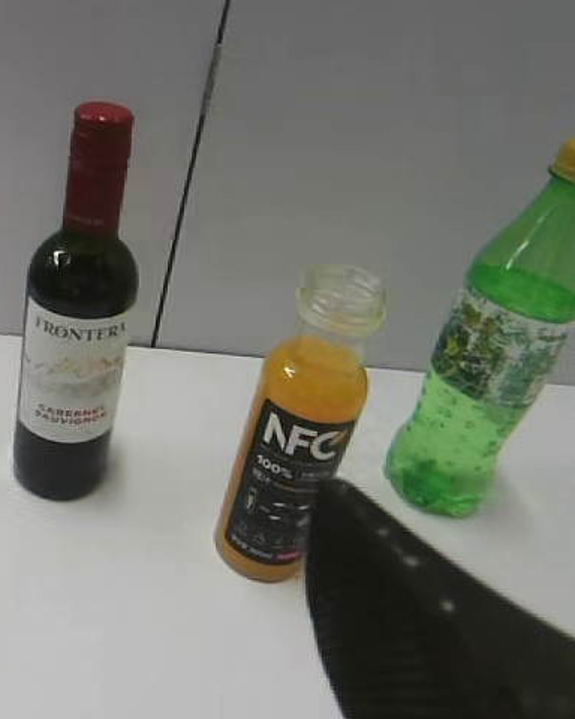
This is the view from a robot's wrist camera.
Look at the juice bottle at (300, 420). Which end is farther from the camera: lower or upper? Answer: lower
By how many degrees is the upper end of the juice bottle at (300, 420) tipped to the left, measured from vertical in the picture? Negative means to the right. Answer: -19
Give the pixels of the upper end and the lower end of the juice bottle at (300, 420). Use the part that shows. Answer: (354, 266) and (247, 577)
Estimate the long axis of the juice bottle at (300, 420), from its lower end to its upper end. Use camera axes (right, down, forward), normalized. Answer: x=0.27, y=-0.87, z=-0.41
